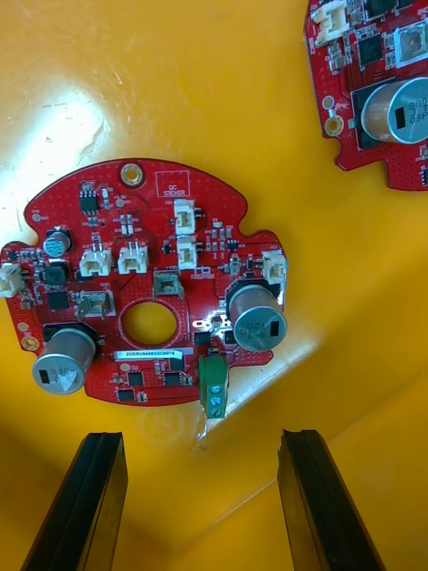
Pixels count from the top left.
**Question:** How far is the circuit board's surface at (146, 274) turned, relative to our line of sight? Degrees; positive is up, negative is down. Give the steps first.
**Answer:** Normal (right, down, forward): [0.08, 0.45, -0.89]
Result: -25

